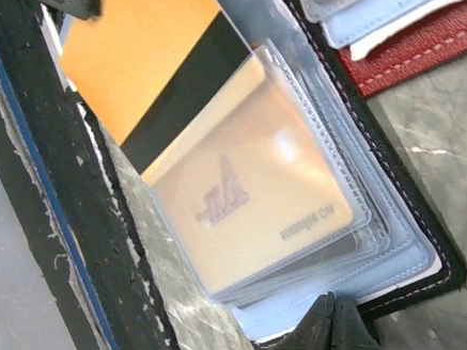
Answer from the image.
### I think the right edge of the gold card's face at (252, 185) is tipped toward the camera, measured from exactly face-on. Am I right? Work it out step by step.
Normal (right, down, forward): x=-0.68, y=0.31, z=-0.66
Result: yep

